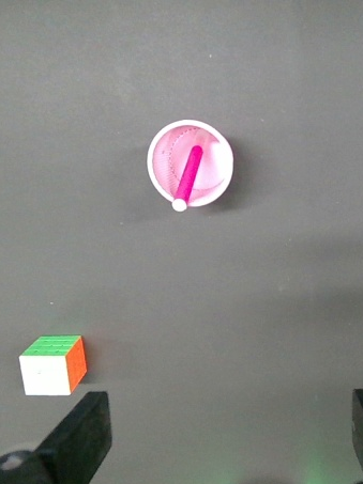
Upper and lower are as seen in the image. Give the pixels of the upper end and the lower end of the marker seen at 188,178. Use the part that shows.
198,145 and 178,209
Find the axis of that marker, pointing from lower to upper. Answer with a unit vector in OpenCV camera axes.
(0.23, -0.77, 0.59)
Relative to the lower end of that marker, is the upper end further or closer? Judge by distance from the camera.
Further
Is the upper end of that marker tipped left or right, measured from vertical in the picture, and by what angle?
18 deg right
